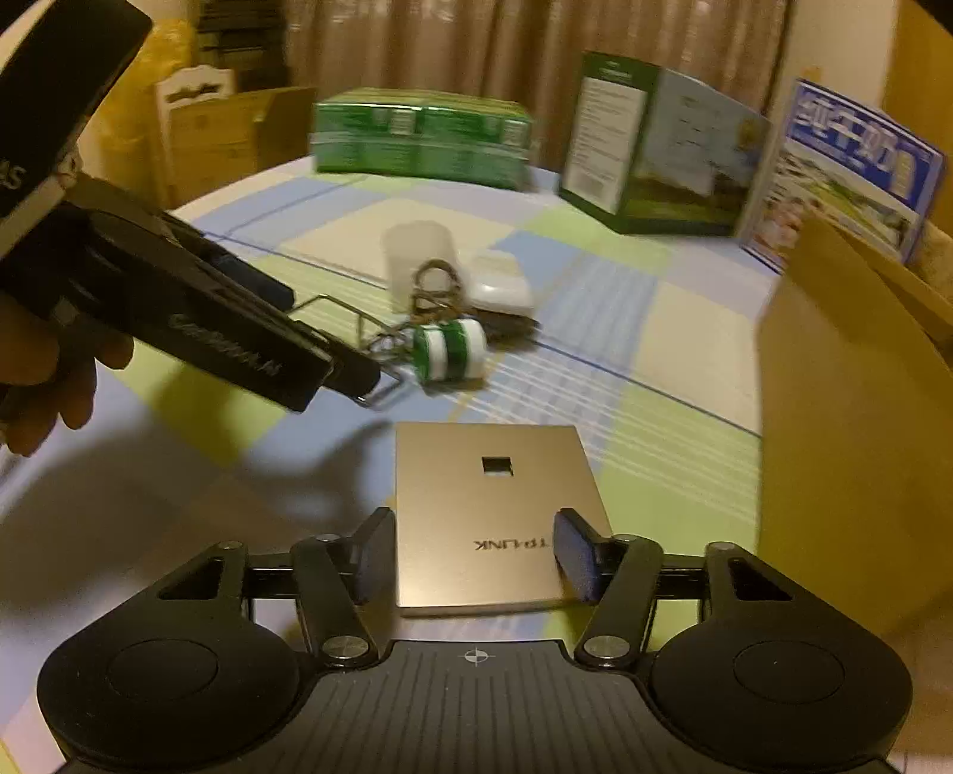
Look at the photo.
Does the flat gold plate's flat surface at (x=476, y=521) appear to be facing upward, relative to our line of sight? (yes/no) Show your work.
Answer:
Normal (right, down, forward): x=0.10, y=-0.74, z=-0.67
Result: Yes
